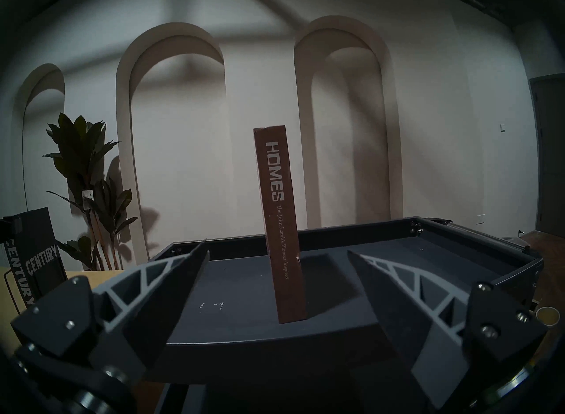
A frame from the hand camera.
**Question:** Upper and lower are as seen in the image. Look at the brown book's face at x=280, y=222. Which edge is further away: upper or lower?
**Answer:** Lower.

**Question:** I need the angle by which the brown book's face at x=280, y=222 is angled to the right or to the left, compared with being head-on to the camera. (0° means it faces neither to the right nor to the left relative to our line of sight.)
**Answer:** 7° right.

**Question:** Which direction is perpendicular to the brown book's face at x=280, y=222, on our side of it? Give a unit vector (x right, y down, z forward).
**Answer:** x=0.13, y=0.17, z=-0.98

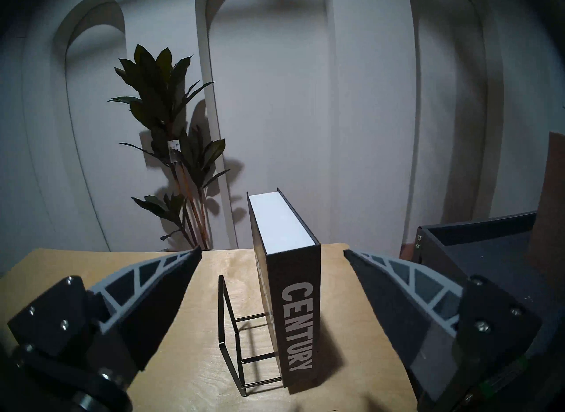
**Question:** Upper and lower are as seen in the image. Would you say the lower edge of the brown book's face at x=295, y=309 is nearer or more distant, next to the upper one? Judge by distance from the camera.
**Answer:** More distant.

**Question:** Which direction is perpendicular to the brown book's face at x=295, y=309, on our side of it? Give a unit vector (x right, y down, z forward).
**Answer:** x=0.24, y=0.39, z=-0.89

